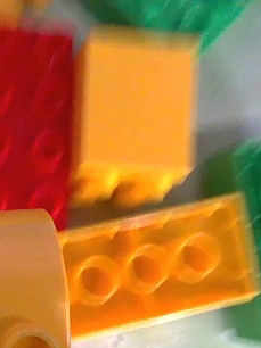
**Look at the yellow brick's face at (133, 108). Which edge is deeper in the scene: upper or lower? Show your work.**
Normal (right, down, forward): (0.37, -0.22, -0.90)
Result: upper

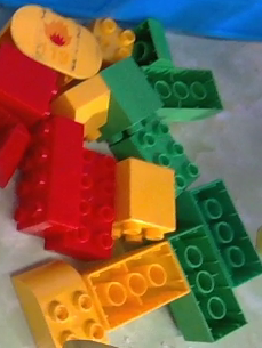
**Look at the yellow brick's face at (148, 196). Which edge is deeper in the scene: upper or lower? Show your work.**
Normal (right, down, forward): (0.67, -0.30, -0.68)
Result: upper

